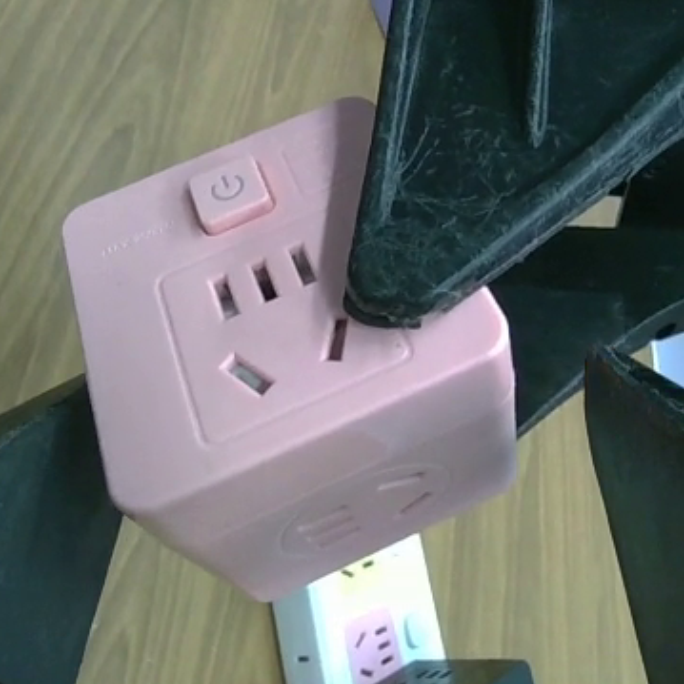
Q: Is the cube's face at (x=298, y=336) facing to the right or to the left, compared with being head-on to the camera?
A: to the left
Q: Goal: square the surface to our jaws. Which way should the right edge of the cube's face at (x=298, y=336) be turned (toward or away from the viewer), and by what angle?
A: turn it 5 deg away from the viewer
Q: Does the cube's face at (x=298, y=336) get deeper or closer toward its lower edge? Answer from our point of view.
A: closer
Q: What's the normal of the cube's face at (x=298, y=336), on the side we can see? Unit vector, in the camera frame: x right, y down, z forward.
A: x=-0.15, y=-0.41, z=-0.90
